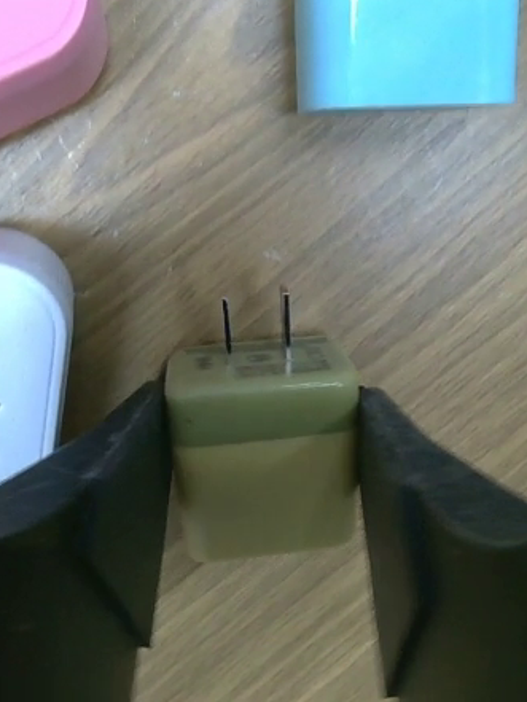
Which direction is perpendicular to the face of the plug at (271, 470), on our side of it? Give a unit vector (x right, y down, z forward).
x=0.05, y=0.40, z=-0.91
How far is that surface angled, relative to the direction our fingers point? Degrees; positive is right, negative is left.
6
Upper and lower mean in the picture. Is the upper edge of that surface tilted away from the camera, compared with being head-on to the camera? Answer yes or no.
no
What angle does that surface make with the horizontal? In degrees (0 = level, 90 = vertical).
6°
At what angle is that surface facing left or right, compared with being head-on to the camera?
right by 5°
